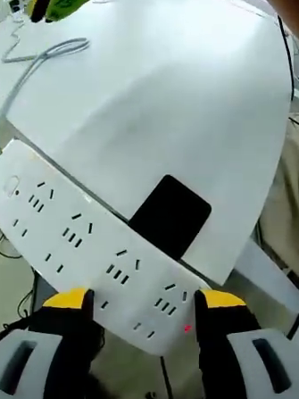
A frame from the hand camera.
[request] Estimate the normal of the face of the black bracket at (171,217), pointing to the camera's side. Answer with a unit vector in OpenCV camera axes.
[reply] (0.10, -0.27, -0.96)
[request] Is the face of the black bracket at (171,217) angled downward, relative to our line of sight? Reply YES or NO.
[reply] NO
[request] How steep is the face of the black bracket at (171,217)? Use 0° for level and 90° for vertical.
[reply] 1°
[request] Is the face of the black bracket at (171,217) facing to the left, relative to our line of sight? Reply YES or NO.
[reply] NO
